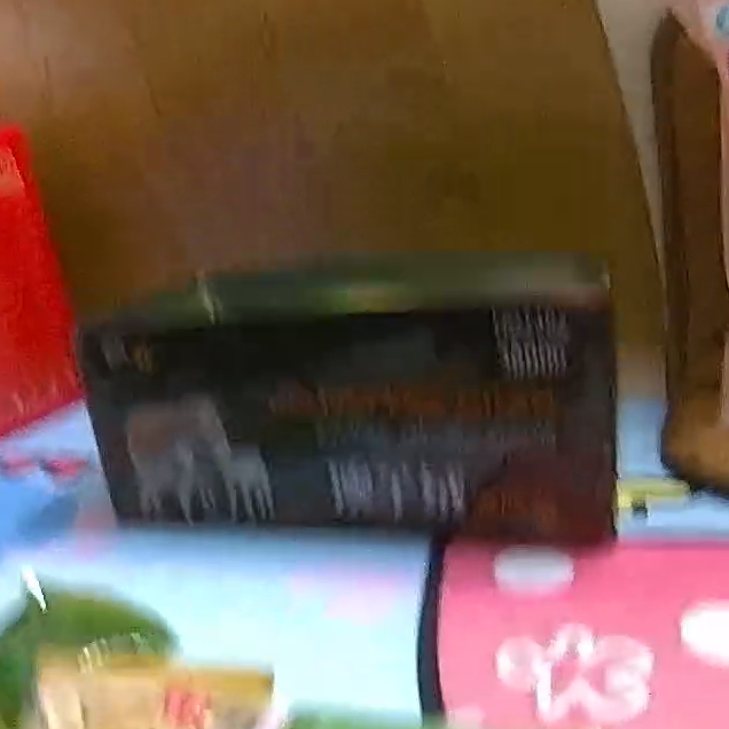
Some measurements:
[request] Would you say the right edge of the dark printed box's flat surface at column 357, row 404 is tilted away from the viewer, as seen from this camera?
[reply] Nope
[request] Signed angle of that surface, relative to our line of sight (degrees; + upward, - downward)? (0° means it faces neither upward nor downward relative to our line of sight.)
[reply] -16
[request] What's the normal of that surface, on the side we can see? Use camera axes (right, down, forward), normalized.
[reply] (-0.28, 0.22, -0.93)
